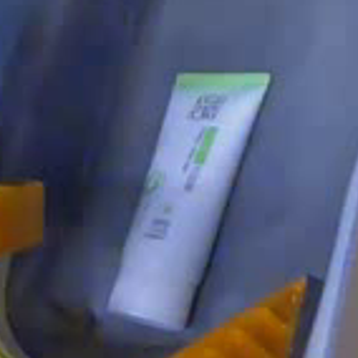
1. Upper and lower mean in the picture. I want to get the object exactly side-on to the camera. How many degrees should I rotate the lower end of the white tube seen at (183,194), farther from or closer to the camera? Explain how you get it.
Ends: lower (145,326); upper (224,62)
Axis, upper to lower (right, down, forward): x=-0.26, y=0.91, z=-0.32
Result: turn it farther from the camera by 18°
